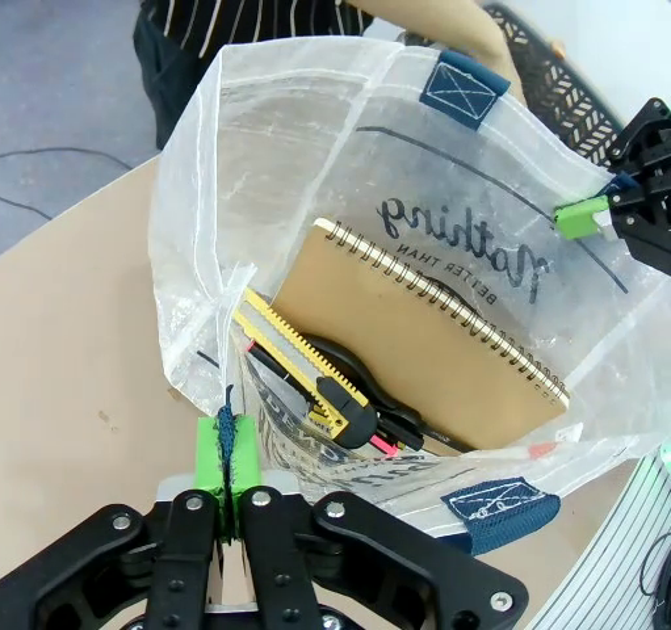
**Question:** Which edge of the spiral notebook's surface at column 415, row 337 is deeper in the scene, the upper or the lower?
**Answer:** Lower.

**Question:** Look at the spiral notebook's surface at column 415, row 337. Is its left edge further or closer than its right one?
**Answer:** Further.

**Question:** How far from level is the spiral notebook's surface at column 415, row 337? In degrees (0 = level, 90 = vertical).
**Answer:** 68°.

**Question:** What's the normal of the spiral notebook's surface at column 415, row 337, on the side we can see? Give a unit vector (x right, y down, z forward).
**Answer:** (-0.30, 0.65, -0.70)

